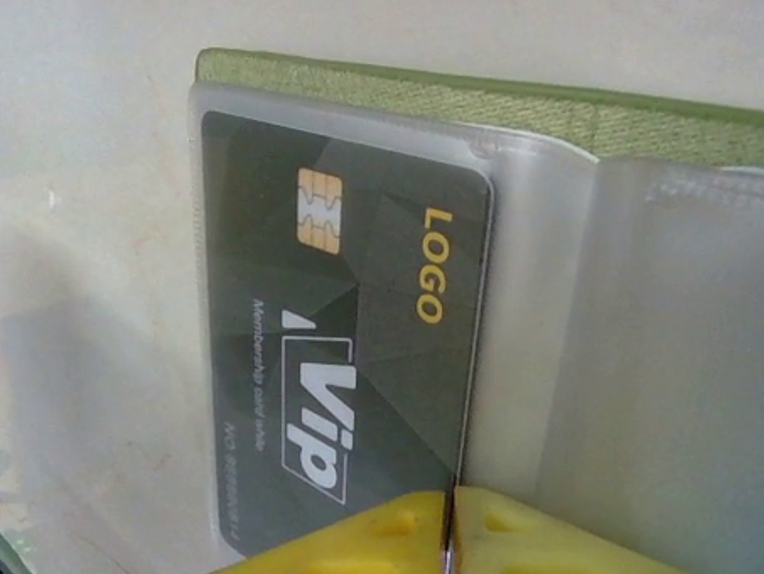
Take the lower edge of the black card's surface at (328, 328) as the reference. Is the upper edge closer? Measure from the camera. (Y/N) Y
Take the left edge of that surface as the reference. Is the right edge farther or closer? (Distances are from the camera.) closer
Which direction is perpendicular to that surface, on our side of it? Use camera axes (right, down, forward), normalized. (-0.64, 0.23, -0.73)
